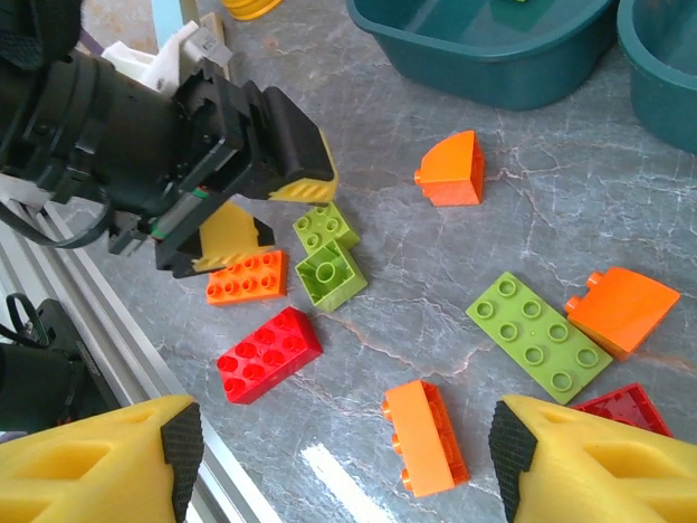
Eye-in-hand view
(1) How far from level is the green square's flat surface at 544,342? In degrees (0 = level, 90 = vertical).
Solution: 1°
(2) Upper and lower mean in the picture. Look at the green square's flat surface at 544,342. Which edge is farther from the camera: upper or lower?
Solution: the upper edge
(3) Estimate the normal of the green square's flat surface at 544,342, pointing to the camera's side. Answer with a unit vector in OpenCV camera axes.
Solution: (-0.45, -0.34, -0.83)
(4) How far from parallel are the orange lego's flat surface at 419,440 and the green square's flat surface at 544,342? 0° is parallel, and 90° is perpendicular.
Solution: 1°
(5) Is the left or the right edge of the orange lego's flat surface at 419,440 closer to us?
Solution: the right edge
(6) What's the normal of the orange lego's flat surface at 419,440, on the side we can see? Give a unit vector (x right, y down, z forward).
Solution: (-0.43, -0.33, -0.84)
